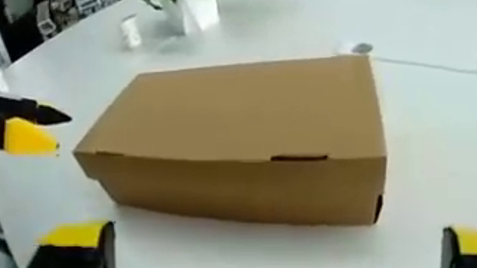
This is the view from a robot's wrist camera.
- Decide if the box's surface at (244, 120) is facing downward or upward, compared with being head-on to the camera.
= up
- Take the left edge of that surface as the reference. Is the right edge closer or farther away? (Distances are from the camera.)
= closer
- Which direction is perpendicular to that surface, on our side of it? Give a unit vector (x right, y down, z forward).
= [-0.25, -0.75, -0.62]
